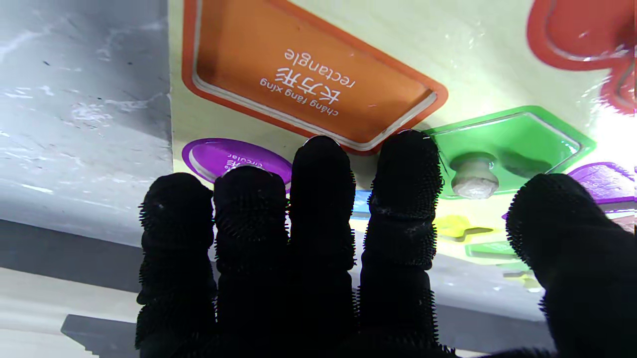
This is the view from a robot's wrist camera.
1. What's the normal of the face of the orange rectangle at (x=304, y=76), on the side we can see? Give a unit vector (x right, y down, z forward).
x=-0.11, y=0.89, z=-0.44
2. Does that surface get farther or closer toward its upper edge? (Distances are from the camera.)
closer
